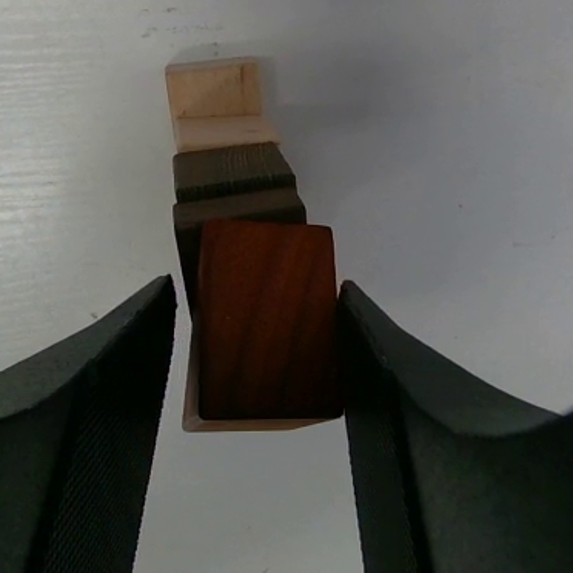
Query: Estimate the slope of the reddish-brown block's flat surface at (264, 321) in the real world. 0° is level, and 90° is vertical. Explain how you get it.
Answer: Normal (right, down, forward): (0.21, -0.24, -0.95)
Up: (0.18, 0.50, -0.85)
Result: 44 degrees
